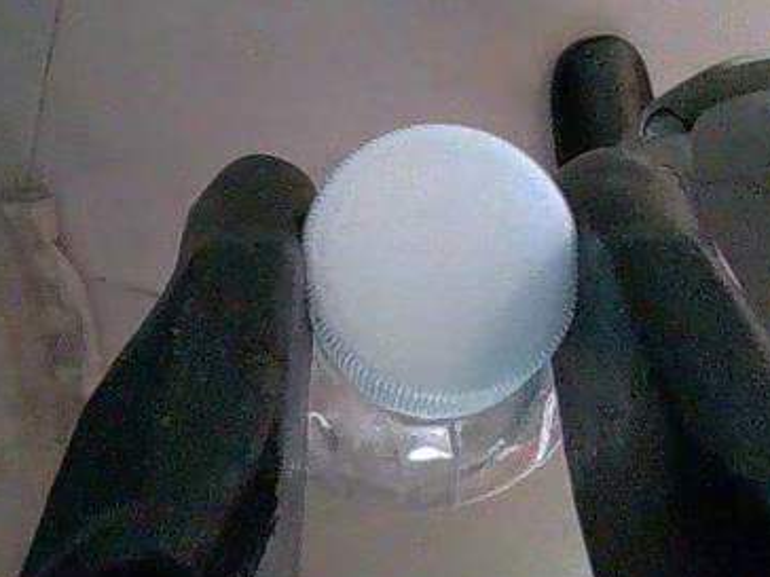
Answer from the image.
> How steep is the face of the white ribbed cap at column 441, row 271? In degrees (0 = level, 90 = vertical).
22°
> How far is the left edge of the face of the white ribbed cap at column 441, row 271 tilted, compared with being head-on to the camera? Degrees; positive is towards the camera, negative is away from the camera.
5
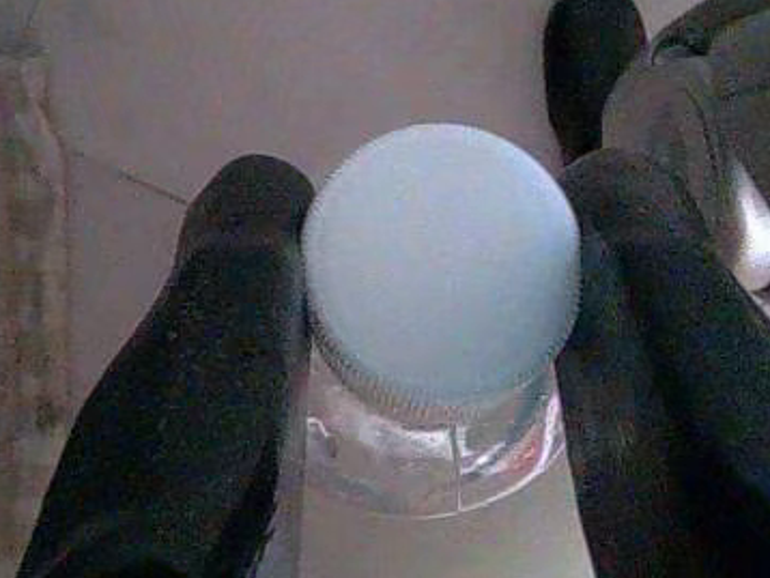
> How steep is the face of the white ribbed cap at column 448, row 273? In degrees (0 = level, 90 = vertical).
27°
